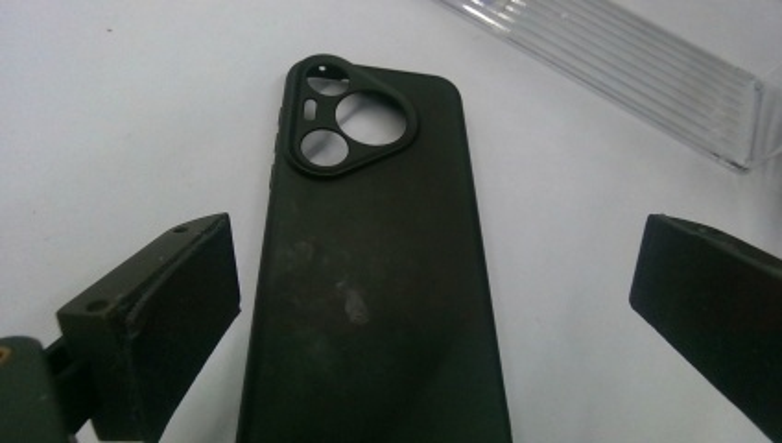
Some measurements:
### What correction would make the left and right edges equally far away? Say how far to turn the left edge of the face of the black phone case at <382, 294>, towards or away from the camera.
Turn it away from the camera by 10 deg

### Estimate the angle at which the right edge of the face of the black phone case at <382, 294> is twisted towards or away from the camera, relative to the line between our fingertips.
Away from the camera by 11 deg

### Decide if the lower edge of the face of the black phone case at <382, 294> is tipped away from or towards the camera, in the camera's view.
Towards the camera

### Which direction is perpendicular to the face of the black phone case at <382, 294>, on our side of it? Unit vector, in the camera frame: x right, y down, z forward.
(0.18, -0.46, -0.87)

